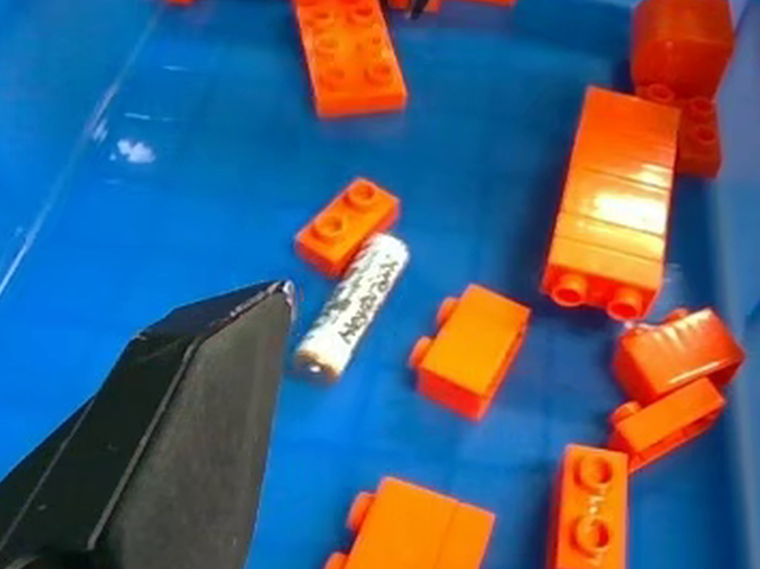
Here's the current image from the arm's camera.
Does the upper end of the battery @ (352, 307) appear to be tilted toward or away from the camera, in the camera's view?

away

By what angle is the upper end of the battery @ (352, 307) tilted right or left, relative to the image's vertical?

32° right

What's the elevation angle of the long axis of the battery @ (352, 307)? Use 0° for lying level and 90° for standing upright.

2°

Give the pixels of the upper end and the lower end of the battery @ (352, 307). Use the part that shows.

(395, 237) and (307, 378)

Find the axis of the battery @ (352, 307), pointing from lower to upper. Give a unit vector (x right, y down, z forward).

[0.42, -0.70, 0.57]

